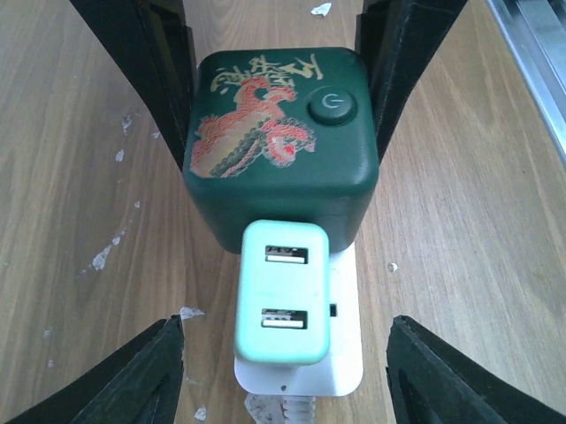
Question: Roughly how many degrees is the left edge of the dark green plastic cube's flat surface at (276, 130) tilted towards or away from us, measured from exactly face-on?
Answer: Away by 4°

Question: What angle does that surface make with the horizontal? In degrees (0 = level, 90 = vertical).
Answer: 4°

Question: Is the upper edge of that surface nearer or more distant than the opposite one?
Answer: More distant

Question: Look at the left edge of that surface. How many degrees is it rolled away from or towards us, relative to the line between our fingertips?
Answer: Away by 1°

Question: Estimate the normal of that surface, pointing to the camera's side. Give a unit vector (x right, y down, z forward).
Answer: [-0.03, -0.37, -0.93]

